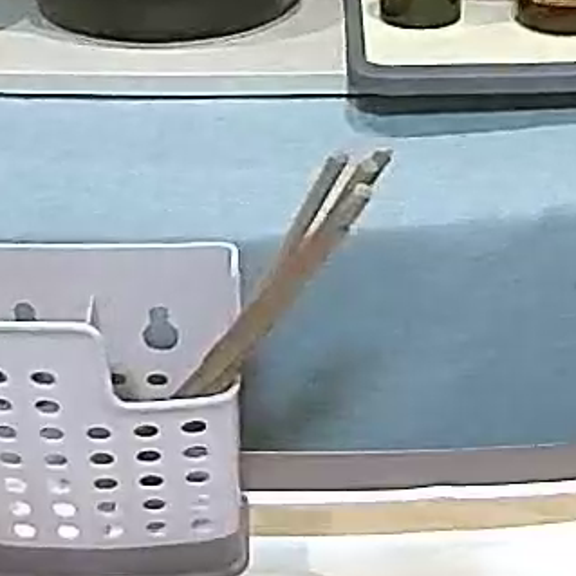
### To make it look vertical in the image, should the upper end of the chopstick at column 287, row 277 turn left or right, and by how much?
turn it 36 degrees left

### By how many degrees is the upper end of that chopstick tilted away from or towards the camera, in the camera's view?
47 degrees towards the camera

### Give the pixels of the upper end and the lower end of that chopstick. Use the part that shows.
column 381, row 146 and column 190, row 405

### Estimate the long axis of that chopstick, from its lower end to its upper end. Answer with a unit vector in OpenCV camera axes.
[0.40, -0.56, -0.73]

